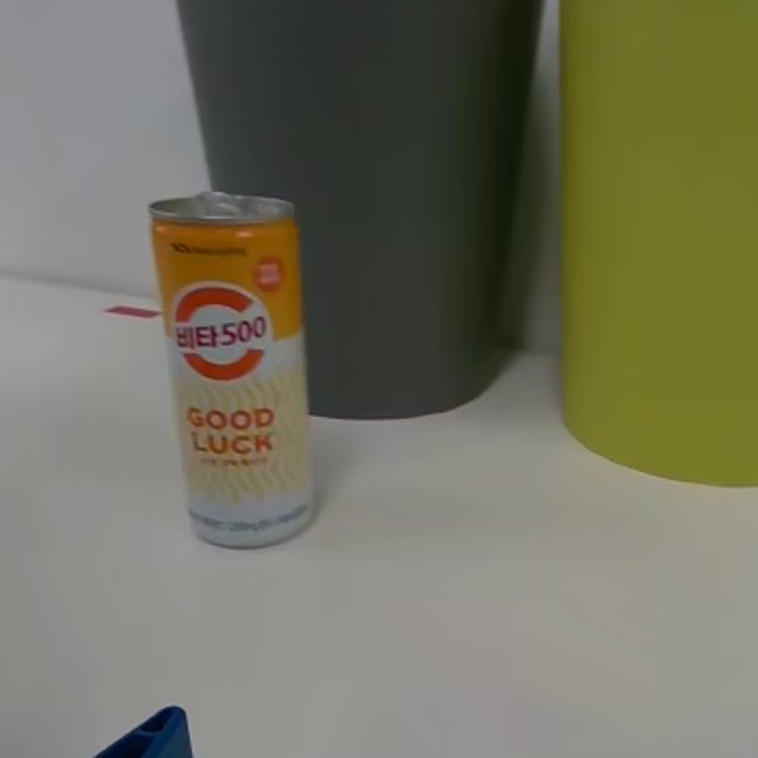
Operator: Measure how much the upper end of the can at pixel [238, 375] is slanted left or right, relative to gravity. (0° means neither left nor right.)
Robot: 1° left
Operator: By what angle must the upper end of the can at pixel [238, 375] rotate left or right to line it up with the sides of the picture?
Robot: Turn it 6° right
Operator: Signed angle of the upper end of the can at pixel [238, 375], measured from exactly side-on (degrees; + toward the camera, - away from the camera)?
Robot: 20
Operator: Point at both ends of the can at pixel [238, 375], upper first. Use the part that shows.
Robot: [218, 193] and [258, 546]
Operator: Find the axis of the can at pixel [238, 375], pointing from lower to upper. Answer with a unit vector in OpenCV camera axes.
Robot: [-0.02, -0.94, -0.34]
